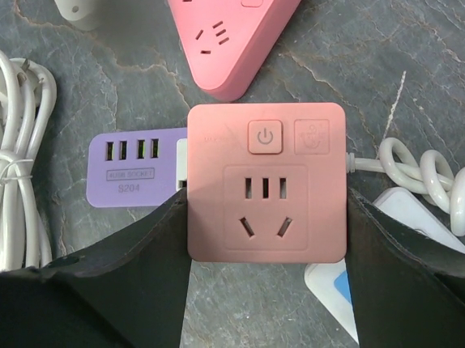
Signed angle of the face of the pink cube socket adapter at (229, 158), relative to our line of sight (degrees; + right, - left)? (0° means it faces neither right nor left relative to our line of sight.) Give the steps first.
Normal (right, down, forward): [-0.15, -0.01, -0.99]
Result: -9
